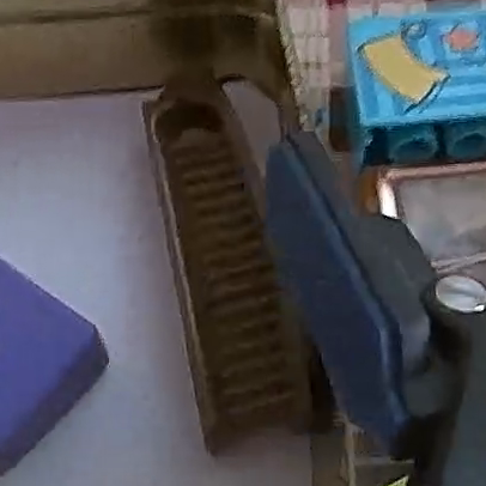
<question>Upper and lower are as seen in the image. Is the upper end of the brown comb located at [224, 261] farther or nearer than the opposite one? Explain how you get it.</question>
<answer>Ends: upper [182, 79]; lower [261, 441]
Axis, lower to upper (right, down, forward): x=-0.22, y=-0.86, z=0.45
Result: Farther.</answer>
